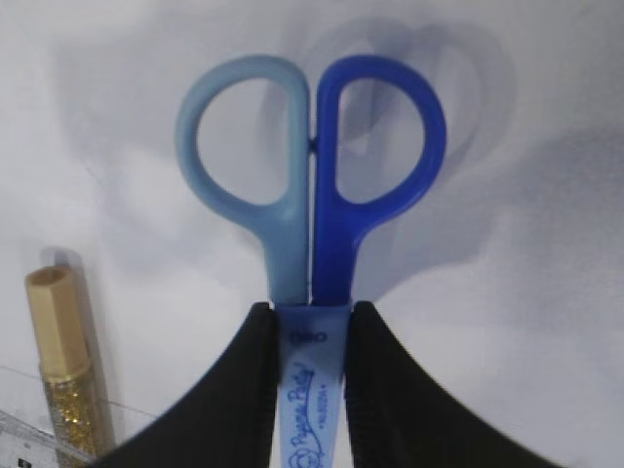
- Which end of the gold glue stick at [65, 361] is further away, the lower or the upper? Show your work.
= Ends: upper [45, 267]; lower [85, 461]
Axis, lower to upper (right, down, forward): (0.05, -0.89, -0.45)
Result: The lower end.
